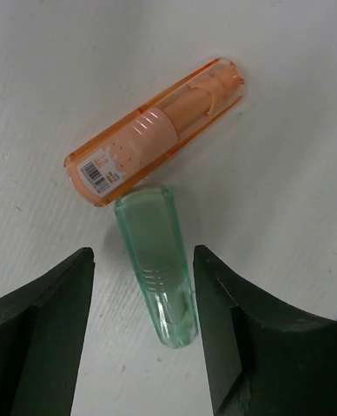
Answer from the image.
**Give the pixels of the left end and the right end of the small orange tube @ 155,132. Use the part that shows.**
77,190 and 238,71

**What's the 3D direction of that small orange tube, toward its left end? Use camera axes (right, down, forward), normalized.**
(-0.81, 0.59, 0.00)

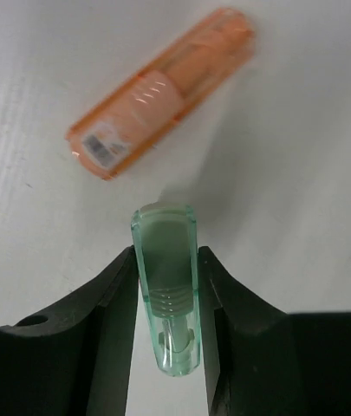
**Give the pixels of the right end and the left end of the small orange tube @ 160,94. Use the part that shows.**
246,19 and 82,164

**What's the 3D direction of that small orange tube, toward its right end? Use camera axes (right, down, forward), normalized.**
(0.77, -0.62, -0.17)

